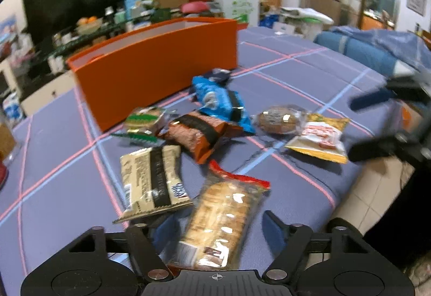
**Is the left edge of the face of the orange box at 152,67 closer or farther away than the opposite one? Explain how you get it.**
Normal (right, down, forward): [0.68, 0.50, -0.54]
Result: Closer

